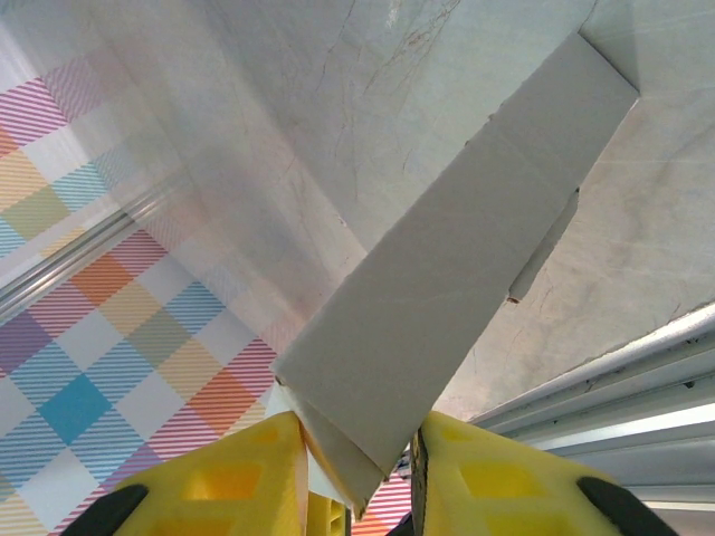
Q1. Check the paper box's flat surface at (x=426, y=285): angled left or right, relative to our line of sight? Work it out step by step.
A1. Normal (right, down, forward): [0.23, -0.28, -0.93]
Result: right

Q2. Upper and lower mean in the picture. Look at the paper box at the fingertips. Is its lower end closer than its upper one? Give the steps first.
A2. Ends: lower (x=299, y=464); upper (x=605, y=50)
Axis, upper to lower (right, down, forward): [-0.60, 0.71, -0.37]
Result: yes

